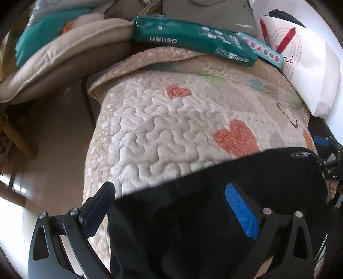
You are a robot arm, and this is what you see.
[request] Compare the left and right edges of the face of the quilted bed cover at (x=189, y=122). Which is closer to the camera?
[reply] the left edge
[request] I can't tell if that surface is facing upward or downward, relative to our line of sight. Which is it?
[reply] upward
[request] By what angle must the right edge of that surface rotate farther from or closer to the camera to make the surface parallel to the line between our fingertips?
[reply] turn it closer to the camera by 9 degrees
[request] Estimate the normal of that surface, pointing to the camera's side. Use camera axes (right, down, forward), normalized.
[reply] x=0.18, y=-0.54, z=-0.83
